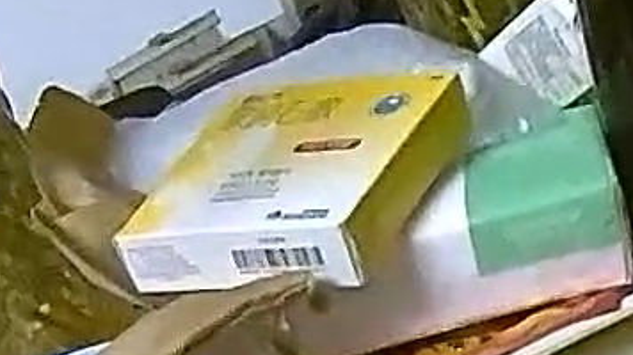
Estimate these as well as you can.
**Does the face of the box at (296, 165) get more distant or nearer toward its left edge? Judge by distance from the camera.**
more distant

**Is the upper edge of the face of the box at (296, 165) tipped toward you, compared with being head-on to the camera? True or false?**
false

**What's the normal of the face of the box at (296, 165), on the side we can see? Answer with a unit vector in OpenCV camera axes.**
(-0.34, -0.81, -0.48)

